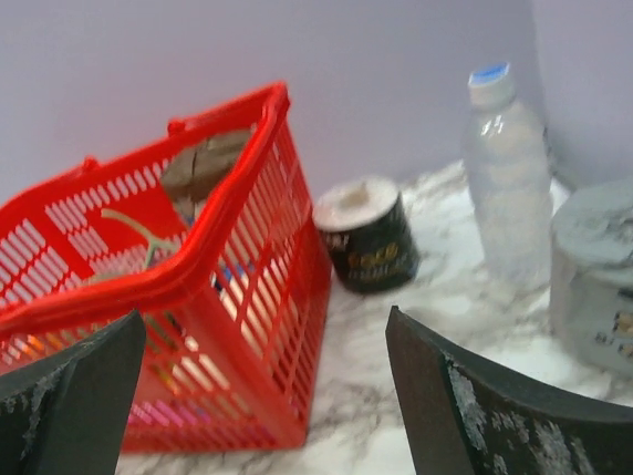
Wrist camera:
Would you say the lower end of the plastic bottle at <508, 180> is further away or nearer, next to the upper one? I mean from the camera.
Further away.
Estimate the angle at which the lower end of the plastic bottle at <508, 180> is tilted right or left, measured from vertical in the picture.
9 deg right.
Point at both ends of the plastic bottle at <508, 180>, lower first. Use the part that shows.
<525, 289> and <490, 67>
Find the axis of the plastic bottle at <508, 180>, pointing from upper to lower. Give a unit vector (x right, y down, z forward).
x=0.36, y=0.80, z=0.47
